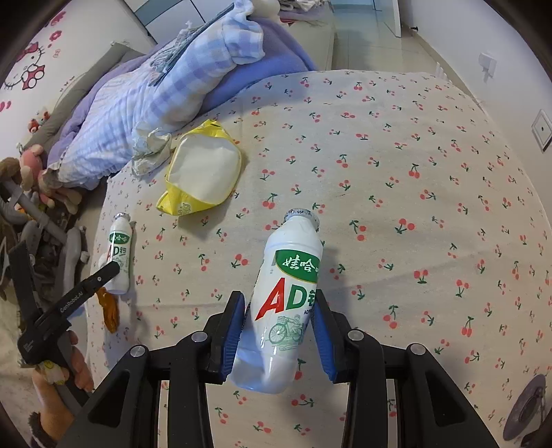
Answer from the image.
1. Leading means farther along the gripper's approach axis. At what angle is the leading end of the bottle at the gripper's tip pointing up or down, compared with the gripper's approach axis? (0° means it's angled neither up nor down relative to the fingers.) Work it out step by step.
Ends: upper <305, 209>; lower <253, 391>
Axis, lower to upper (right, down, forward): [0.27, -0.82, 0.50]
Fingers: [0.01, -0.17, 0.99]
Result: 49° up
